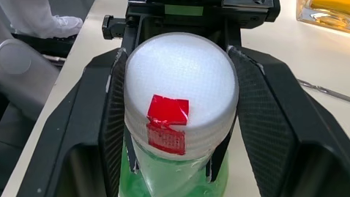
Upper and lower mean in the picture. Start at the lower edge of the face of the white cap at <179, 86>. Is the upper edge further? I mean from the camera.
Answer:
yes
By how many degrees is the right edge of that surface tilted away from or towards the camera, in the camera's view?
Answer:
2 degrees away
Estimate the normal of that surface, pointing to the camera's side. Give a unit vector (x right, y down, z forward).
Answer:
x=0.03, y=-0.50, z=-0.87
